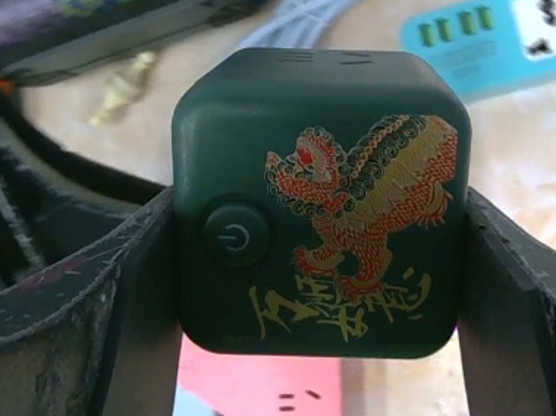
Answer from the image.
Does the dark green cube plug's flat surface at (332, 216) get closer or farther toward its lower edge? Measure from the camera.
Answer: Farther.
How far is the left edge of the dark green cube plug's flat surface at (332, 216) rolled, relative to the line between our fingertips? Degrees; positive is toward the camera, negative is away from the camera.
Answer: 0
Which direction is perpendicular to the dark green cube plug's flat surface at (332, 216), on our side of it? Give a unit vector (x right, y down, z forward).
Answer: [-0.09, 0.33, -0.94]
